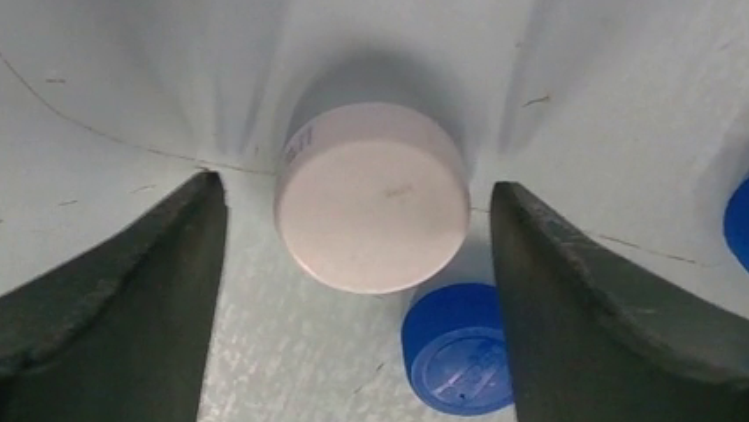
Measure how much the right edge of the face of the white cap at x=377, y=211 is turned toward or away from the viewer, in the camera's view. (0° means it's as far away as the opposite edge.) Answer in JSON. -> {"direction": "none", "degrees": 0}
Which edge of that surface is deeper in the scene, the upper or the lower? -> The lower edge.
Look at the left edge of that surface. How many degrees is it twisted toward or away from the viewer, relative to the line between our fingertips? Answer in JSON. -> {"direction": "away", "degrees": 1}
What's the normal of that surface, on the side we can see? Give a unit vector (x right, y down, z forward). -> (0.00, 0.55, -0.83)
